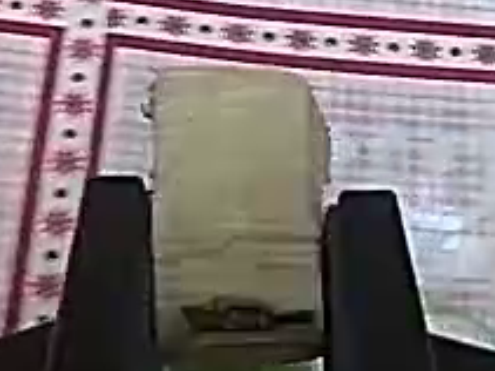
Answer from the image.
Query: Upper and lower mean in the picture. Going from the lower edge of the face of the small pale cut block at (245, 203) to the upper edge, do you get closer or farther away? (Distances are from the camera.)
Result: Farther away
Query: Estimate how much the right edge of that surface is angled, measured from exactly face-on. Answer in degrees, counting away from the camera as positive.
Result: 0
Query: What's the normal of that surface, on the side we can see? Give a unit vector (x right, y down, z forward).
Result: [0.01, -0.36, -0.93]
